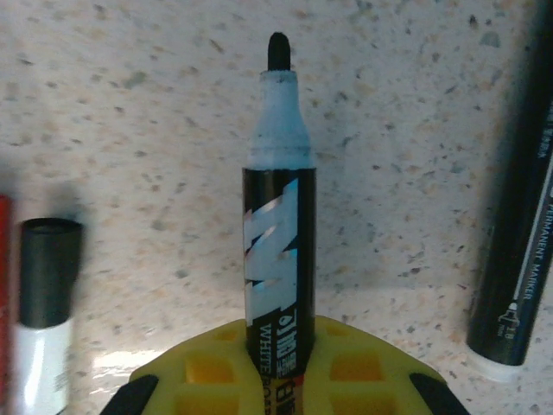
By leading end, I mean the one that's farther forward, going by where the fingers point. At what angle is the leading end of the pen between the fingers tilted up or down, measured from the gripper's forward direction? 70° up
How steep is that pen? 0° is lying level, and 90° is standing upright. 5°
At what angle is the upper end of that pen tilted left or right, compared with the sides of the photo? 1° right
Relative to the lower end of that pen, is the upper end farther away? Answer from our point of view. no
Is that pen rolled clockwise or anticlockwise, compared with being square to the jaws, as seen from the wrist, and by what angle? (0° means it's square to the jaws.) 1° clockwise
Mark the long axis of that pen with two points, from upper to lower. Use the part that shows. [280, 33] and [277, 414]
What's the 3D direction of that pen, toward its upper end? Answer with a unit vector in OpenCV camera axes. (0.01, -1.00, -0.10)
